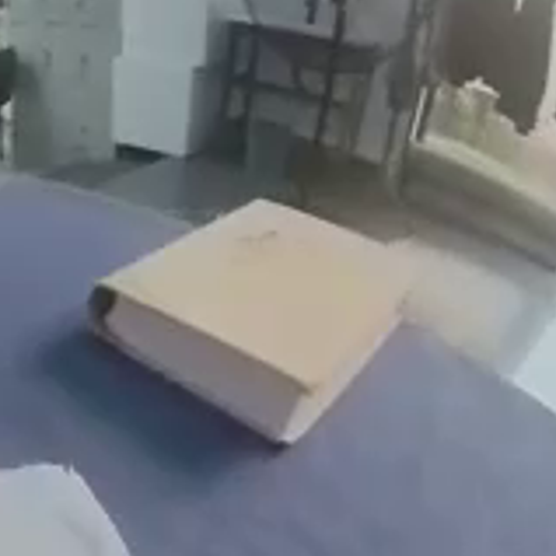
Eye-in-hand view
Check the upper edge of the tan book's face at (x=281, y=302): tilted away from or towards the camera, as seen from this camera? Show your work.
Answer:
Normal (right, down, forward): [0.27, -0.85, -0.45]
Result: away
